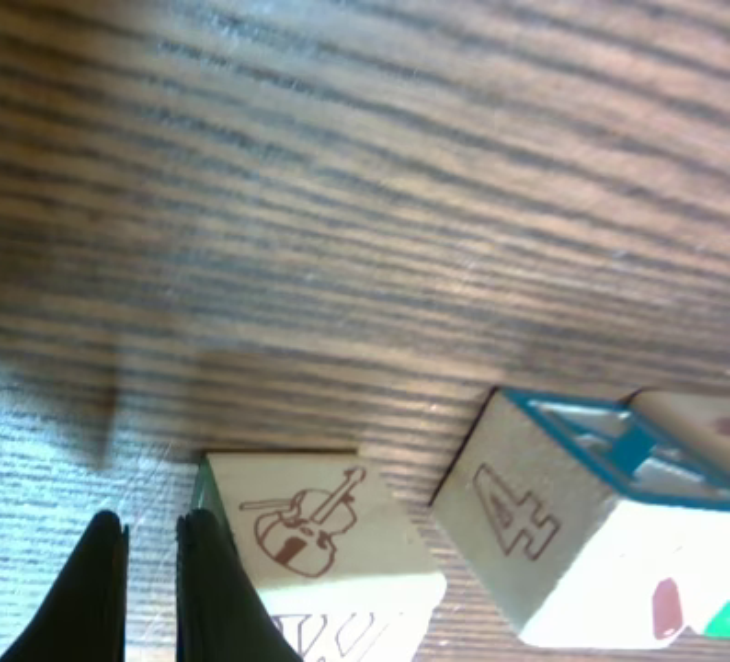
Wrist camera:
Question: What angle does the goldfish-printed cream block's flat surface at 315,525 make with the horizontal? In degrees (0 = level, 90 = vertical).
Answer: 86°.

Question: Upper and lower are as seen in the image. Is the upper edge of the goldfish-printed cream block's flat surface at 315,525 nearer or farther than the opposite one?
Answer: Farther.

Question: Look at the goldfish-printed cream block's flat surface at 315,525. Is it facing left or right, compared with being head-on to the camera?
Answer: Right.

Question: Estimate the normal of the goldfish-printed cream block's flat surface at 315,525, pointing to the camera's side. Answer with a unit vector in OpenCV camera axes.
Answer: x=0.28, y=-0.85, z=-0.45

